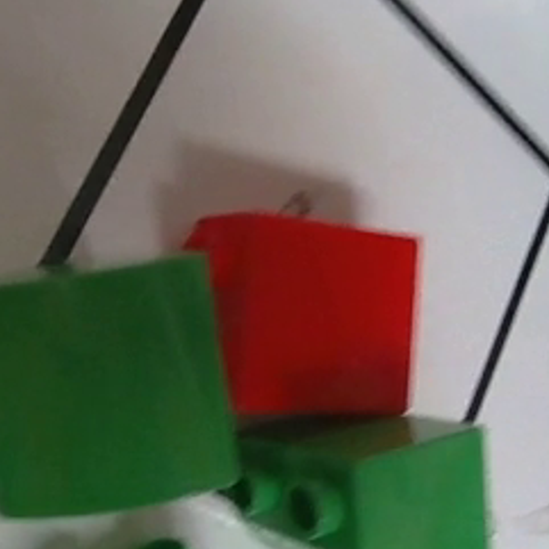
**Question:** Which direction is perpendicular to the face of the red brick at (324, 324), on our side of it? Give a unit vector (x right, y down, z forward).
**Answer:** x=0.61, y=-0.02, z=-0.79

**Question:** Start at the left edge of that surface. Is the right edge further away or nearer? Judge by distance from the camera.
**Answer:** further away

